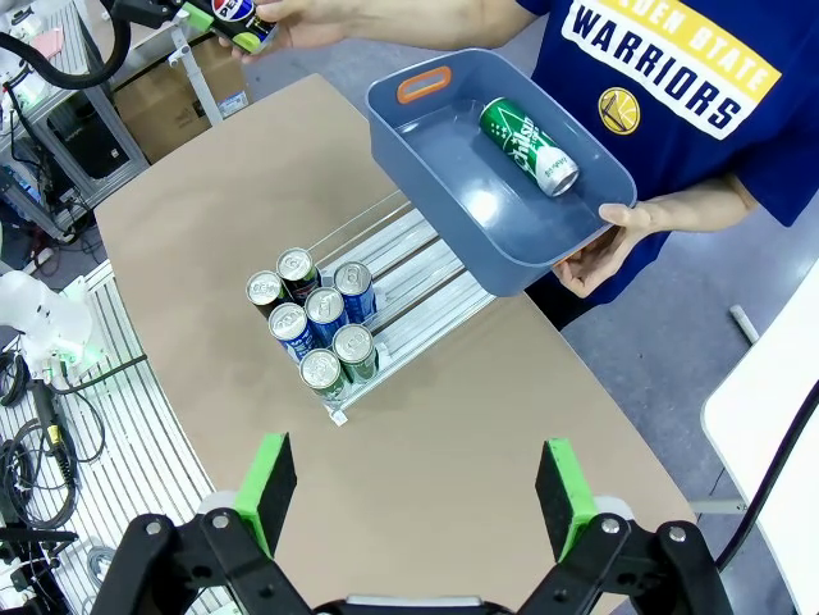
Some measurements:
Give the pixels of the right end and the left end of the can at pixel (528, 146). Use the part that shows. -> (569, 188) and (485, 106)
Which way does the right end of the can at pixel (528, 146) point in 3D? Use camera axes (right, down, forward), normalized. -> x=0.56, y=0.77, z=-0.30
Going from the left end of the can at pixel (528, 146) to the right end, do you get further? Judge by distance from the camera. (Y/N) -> N
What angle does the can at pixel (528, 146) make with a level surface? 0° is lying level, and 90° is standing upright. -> 0 degrees
